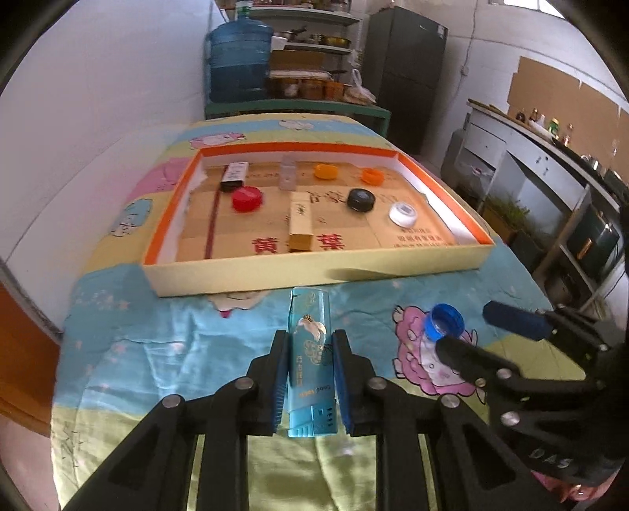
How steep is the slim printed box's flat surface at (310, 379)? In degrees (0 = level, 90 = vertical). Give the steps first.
Normal (right, down, forward): x=0.04, y=-0.65, z=-0.76
Up: x=0.10, y=-0.71, z=-0.69
Result: 6 degrees
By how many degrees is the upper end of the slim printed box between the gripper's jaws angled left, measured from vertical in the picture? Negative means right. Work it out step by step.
Ends: upper (307, 287); lower (312, 437)
Result: 2
